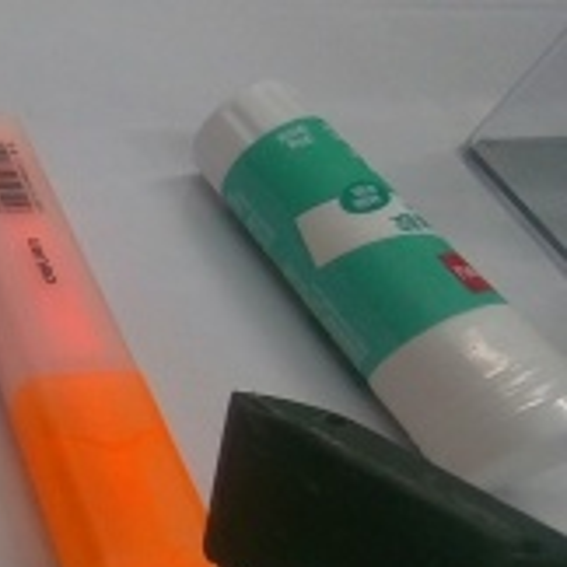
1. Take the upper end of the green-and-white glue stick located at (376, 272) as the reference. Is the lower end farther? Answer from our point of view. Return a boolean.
False
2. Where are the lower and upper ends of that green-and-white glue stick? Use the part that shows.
(544, 468) and (231, 101)
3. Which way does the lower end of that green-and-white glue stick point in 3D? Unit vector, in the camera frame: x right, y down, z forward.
x=0.51, y=0.75, z=-0.42
